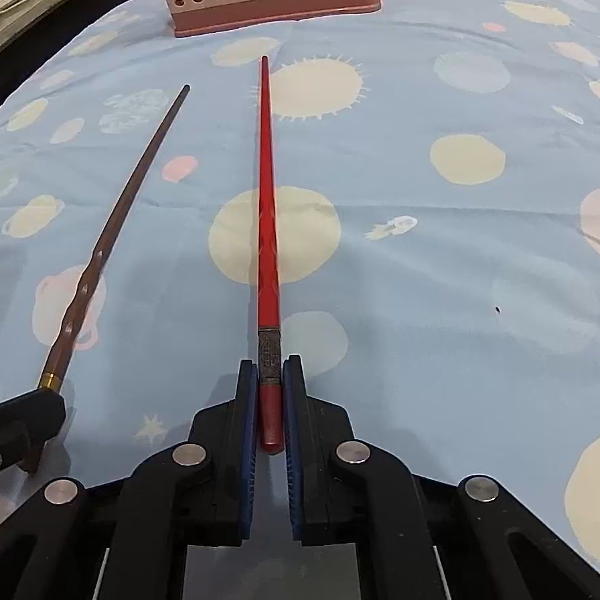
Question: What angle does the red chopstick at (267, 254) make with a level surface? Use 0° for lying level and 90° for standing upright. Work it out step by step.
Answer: Ends: upper (264, 56); lower (272, 453)
Axis, lower to upper (right, down, forward): (-0.06, -0.84, 0.54)
Up: (-0.15, -0.51, -0.85)
Result: 2 deg

